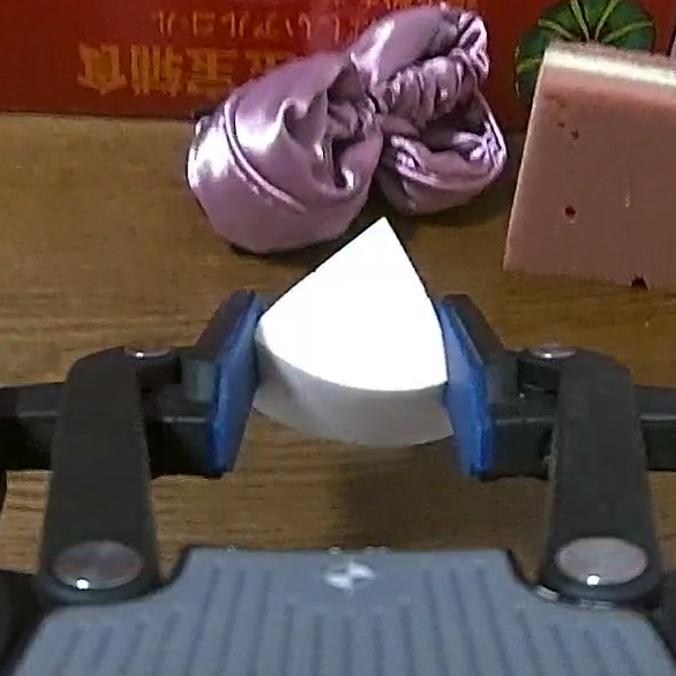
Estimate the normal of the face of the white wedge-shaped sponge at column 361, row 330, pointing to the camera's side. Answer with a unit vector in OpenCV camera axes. x=0.06, y=-0.79, z=-0.62
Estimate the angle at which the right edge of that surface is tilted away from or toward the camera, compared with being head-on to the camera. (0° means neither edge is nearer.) 7° away from the camera
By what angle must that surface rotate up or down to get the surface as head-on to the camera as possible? turn it 52° down
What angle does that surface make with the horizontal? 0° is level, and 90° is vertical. 6°
